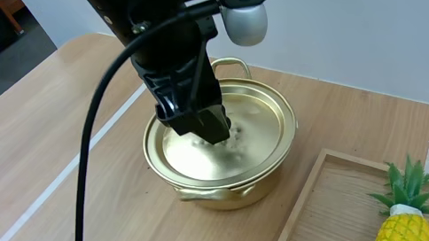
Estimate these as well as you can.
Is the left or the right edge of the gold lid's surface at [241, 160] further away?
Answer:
left
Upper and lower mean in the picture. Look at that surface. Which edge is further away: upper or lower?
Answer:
upper
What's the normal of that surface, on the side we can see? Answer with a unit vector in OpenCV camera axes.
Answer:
(-0.21, -0.73, -0.65)
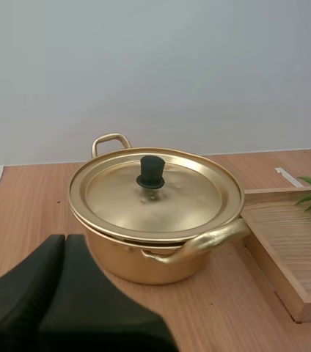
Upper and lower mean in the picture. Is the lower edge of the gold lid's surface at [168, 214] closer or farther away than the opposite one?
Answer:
closer
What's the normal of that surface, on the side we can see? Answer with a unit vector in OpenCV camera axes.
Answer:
(0.02, -0.88, -0.48)
